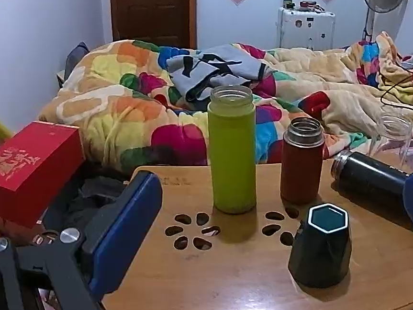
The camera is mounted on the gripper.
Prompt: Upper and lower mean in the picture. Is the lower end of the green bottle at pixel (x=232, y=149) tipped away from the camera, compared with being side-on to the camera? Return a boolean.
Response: True

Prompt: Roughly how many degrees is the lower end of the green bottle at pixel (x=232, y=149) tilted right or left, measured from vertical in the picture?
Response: 2° right

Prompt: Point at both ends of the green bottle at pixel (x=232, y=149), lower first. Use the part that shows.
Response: (x=235, y=213) and (x=230, y=86)

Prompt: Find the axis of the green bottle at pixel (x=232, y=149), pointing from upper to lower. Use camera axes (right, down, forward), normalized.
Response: [0.07, 0.84, 0.53]

